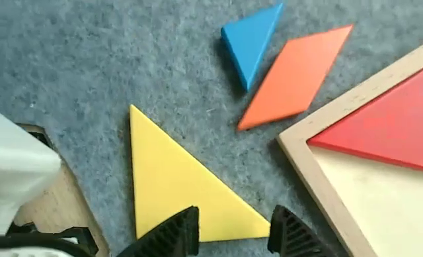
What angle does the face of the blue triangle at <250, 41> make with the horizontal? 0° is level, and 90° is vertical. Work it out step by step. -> Normal (right, down, forward): [-0.09, -0.18, -0.98]
Up: [-0.04, -0.18, -0.98]
Result: 2 degrees
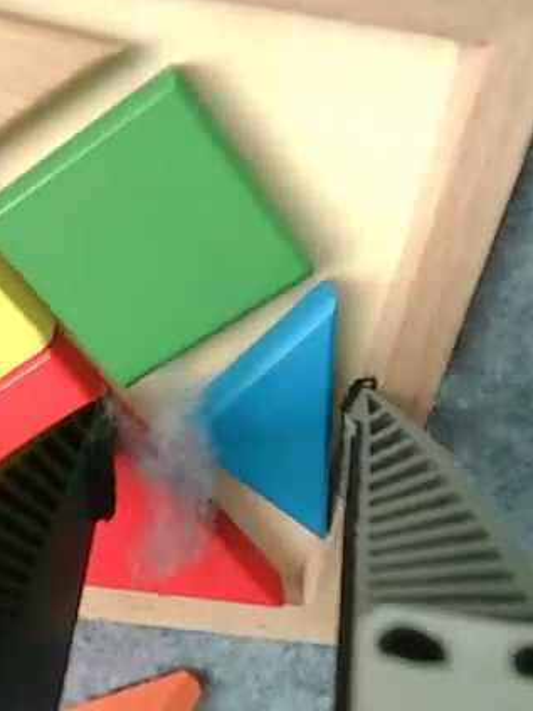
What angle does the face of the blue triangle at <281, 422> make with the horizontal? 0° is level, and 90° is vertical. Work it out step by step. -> Normal (right, down, forward): [0.06, 0.51, -0.86]
Up: [0.13, 0.51, -0.85]
Result: 4 degrees
